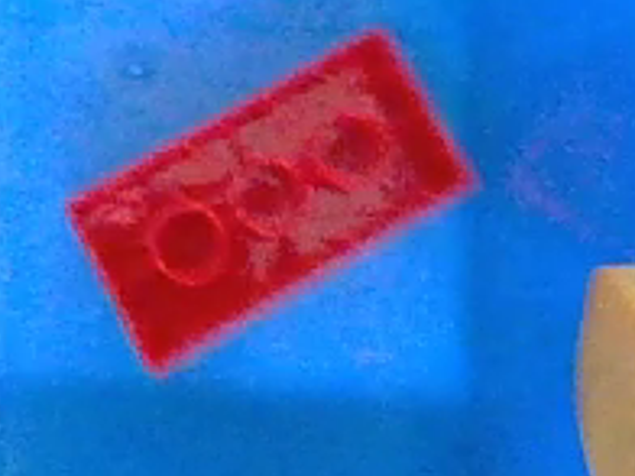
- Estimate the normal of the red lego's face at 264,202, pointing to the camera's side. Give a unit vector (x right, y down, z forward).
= [0.12, -0.06, -0.99]
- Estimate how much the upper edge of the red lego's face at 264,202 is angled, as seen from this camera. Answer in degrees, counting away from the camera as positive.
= 5
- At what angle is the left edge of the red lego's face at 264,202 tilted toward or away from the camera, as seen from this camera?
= toward the camera by 5 degrees
